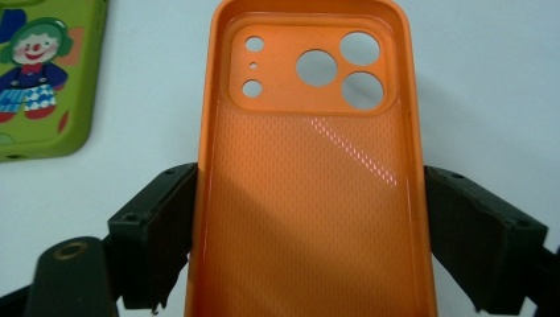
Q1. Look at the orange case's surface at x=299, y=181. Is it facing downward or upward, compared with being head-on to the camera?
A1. up

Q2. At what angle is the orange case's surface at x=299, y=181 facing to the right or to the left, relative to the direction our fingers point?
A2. 0 deg

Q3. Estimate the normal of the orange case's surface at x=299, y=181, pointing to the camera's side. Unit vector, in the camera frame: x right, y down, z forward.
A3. x=0.01, y=-0.26, z=-0.96

